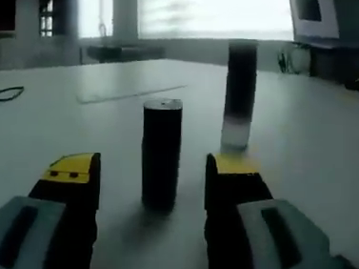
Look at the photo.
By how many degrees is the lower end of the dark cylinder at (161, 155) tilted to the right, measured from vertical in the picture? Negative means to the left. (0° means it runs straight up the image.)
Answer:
-4
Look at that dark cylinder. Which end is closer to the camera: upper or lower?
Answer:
the upper end
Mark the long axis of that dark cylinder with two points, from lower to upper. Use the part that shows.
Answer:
(157, 211) and (164, 99)
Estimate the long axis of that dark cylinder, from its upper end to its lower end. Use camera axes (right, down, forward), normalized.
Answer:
(-0.07, 0.89, 0.45)
